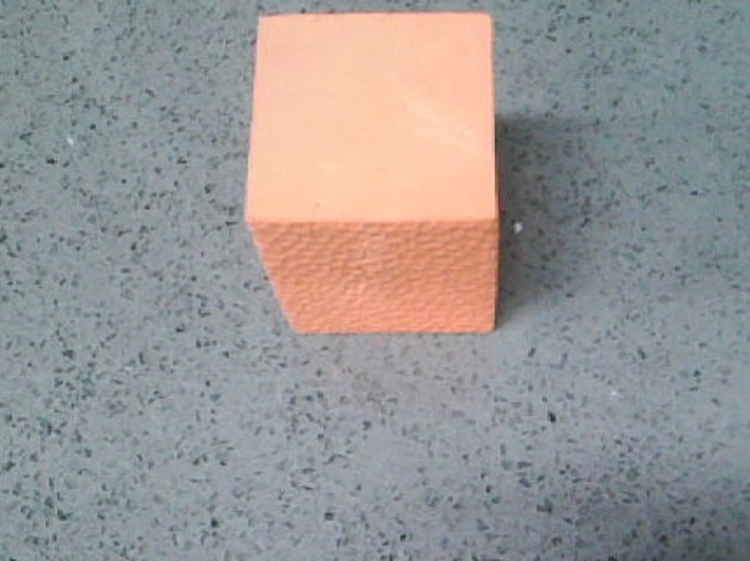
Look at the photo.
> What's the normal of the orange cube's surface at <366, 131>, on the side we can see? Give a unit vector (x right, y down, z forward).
(-0.08, -0.50, -0.86)
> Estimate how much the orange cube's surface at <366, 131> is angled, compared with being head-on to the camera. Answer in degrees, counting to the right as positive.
-6
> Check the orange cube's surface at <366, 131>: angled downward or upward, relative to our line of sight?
upward
